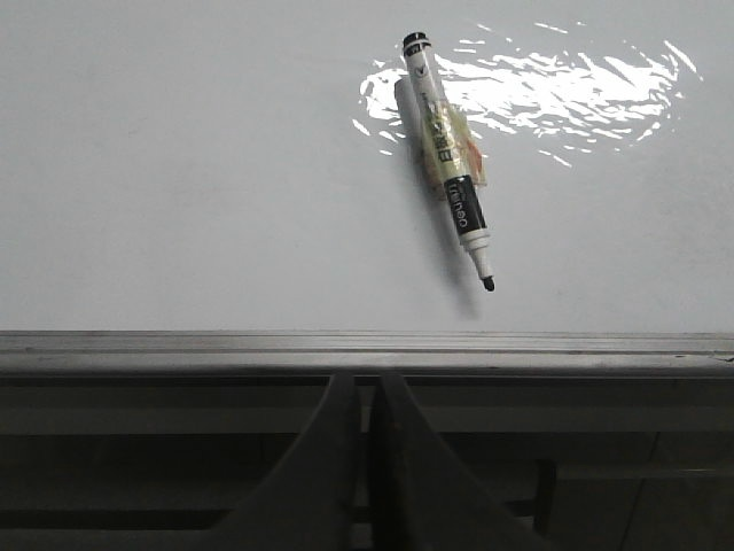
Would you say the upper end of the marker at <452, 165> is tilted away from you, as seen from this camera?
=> yep
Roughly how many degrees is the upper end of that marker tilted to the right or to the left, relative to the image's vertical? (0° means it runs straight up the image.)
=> 17 degrees left
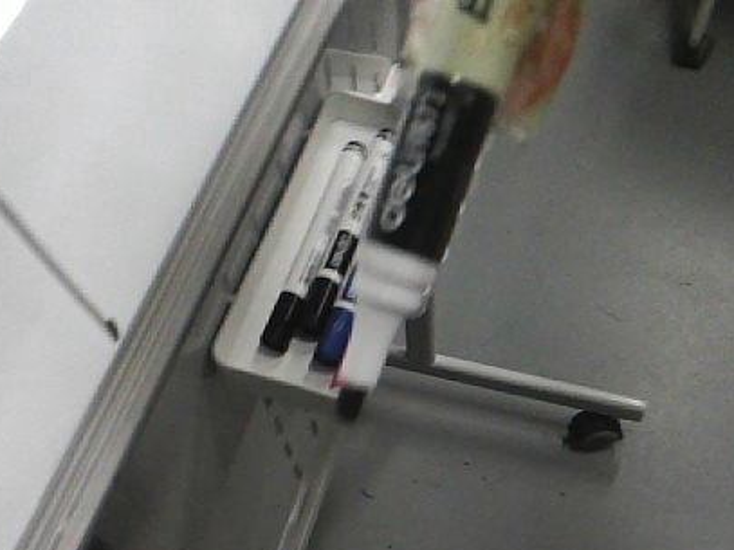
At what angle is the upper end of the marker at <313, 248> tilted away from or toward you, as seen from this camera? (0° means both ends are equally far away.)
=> 33 degrees away
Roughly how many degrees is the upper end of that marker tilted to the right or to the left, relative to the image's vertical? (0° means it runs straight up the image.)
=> 23 degrees right
